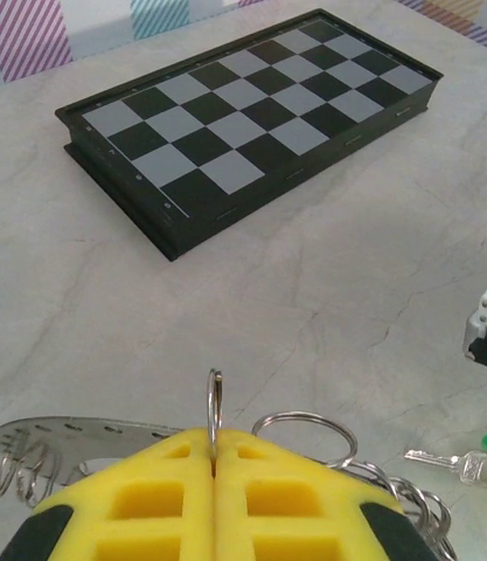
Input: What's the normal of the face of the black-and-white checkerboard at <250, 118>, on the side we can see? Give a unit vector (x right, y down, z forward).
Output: x=0.10, y=-0.57, z=-0.81
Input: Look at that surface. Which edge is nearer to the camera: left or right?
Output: Left
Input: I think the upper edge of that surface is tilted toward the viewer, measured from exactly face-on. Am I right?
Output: No
